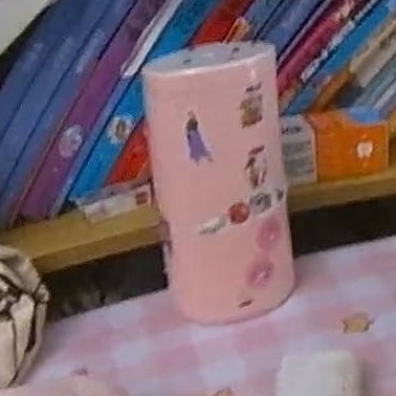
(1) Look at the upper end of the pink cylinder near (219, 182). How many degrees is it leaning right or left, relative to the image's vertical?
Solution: Left by 5 degrees
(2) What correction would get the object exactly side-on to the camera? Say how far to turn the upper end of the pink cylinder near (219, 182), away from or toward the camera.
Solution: Turn it away from the camera by 18 degrees
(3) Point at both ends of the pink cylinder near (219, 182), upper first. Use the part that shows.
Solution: (210, 45) and (236, 320)
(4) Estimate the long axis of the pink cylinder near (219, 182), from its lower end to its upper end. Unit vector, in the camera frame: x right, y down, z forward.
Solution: [-0.14, -0.94, -0.32]
